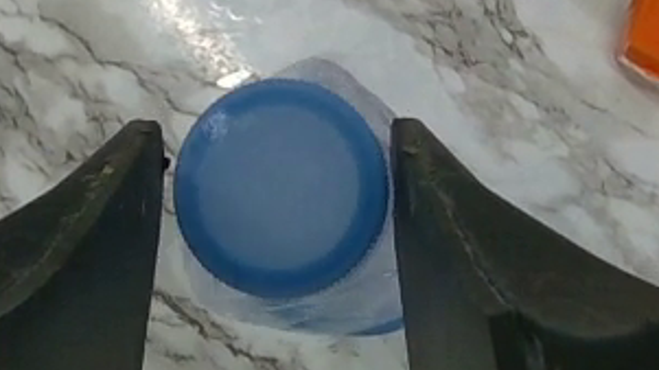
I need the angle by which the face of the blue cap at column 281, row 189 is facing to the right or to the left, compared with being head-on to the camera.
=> left by 8 deg
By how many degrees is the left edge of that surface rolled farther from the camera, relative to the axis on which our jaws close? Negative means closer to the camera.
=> 5
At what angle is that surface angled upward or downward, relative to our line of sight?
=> up by 5 deg
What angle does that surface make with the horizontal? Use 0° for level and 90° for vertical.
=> 1 deg
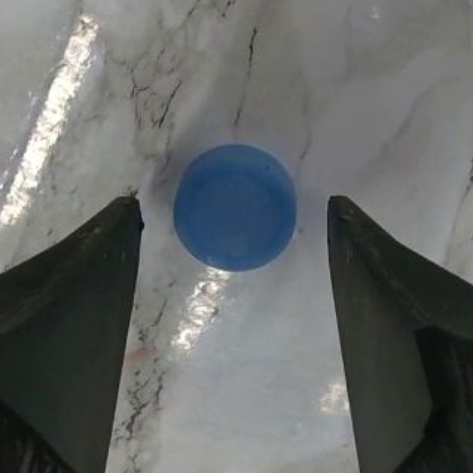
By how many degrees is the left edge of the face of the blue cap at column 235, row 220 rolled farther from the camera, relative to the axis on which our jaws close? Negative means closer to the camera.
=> 1
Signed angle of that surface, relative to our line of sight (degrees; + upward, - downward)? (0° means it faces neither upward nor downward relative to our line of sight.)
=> -23
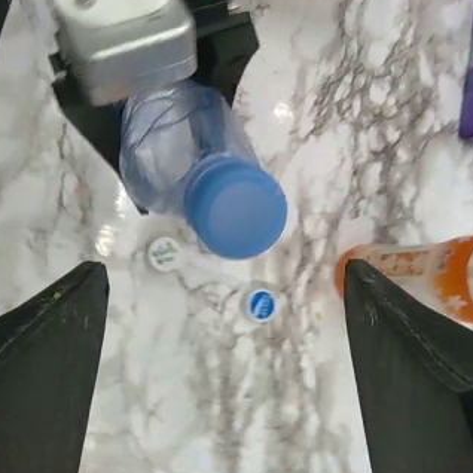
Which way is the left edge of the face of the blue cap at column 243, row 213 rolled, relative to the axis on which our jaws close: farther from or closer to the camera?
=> closer
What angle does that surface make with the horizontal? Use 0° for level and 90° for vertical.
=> 24 deg
